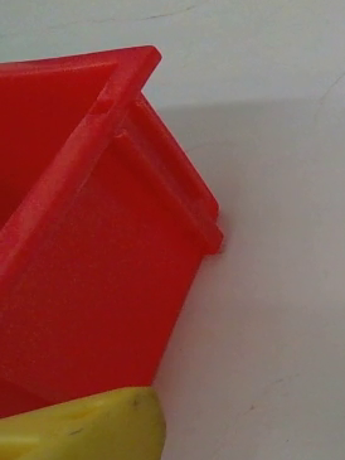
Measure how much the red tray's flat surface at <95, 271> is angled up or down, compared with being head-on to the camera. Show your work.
Normal (right, down, forward): [0.86, 0.03, -0.51]
Result: Down by 5°.
